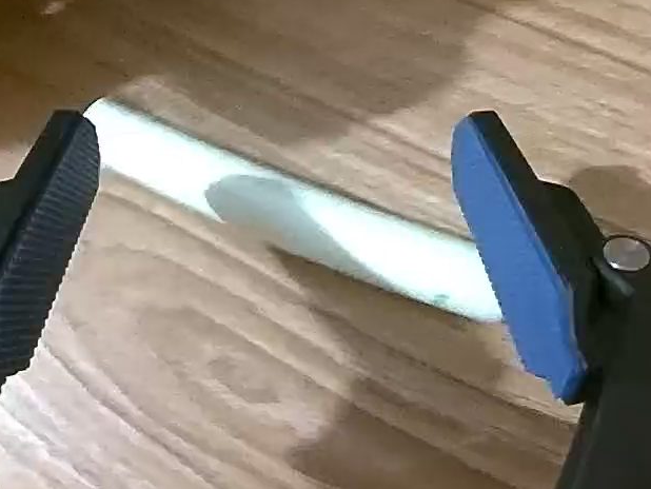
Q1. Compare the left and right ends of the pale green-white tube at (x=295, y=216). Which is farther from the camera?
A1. the left end

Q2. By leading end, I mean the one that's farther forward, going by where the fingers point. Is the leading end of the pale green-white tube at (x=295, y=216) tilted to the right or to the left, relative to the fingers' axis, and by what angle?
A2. to the left by 63°

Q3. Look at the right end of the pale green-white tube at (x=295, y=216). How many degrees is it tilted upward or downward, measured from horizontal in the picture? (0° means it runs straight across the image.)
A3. downward by 22°

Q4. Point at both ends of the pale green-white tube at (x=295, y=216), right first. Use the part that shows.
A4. (x=512, y=293) and (x=83, y=120)

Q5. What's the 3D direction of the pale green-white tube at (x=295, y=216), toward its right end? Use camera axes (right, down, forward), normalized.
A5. x=0.91, y=0.38, z=-0.18

